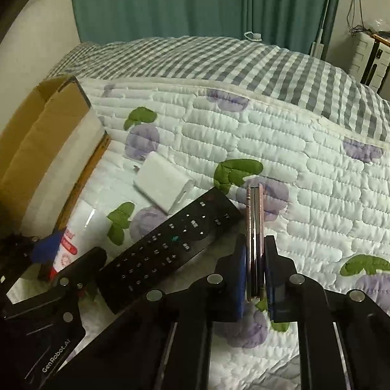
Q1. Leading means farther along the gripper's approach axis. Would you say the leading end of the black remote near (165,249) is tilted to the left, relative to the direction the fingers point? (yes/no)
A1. no

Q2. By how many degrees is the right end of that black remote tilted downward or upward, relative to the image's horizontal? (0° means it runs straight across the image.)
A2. up by 38 deg

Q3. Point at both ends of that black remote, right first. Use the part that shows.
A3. (230,199) and (102,299)

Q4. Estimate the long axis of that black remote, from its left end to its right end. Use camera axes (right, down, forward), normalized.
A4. x=0.81, y=-0.57, z=0.15

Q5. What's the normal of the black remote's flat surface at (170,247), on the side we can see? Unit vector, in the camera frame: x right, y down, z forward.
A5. x=-0.17, y=-0.47, z=-0.86

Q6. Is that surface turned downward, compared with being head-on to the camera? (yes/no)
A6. no

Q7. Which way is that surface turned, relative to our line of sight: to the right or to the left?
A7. left

